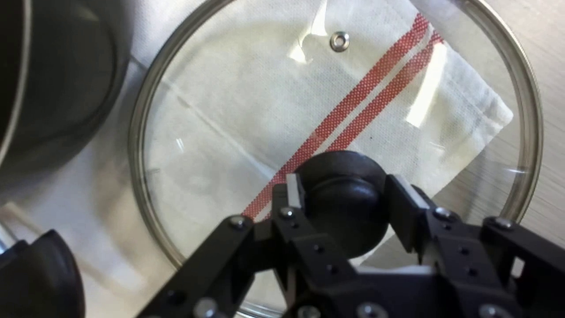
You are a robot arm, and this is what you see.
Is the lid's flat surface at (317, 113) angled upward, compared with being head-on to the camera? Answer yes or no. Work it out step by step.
Normal (right, down, forward): (-0.01, 0.28, -0.96)
Result: No
